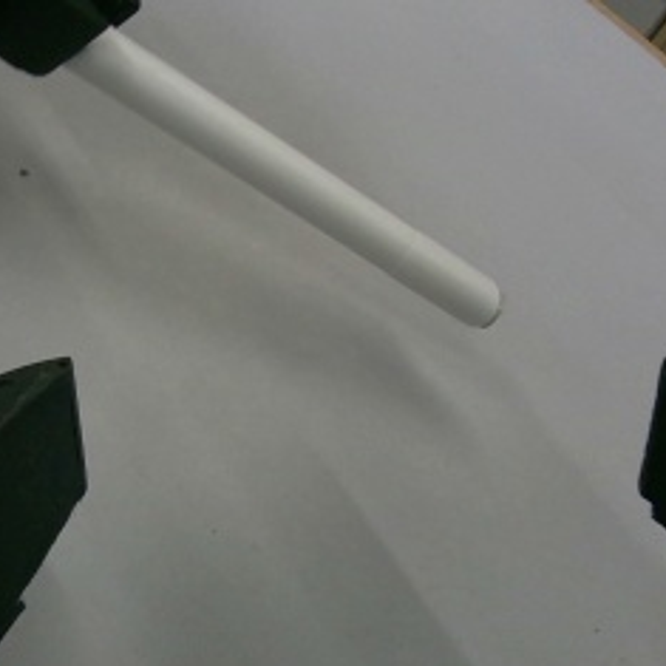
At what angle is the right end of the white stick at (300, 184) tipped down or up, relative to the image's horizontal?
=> 33° down
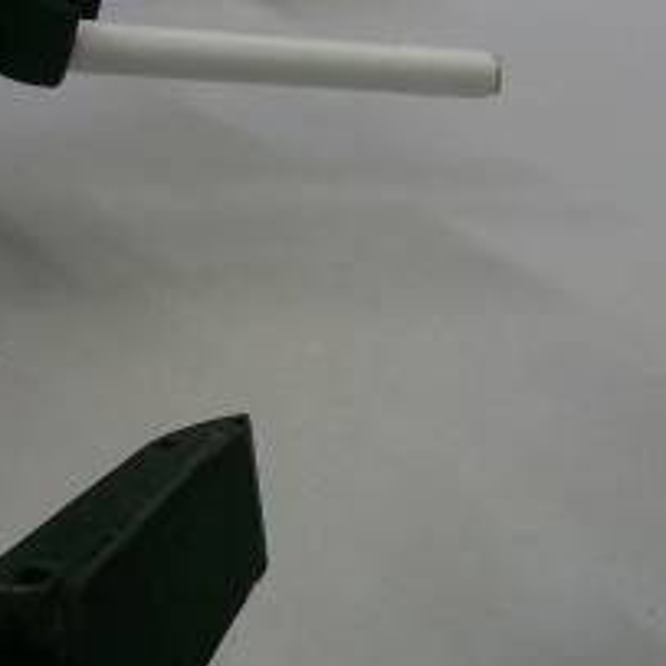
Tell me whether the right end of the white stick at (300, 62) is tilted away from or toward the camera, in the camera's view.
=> toward
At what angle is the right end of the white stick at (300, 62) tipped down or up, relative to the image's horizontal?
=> 4° down
